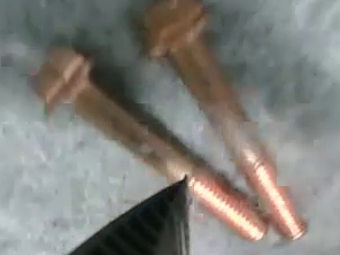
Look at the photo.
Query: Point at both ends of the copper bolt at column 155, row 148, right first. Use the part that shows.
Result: column 266, row 232 and column 41, row 62
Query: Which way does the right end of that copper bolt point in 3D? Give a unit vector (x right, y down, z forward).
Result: x=0.77, y=0.60, z=0.21
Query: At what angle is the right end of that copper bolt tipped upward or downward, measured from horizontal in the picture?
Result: 37° downward
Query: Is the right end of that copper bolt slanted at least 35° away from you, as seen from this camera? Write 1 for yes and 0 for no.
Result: 0
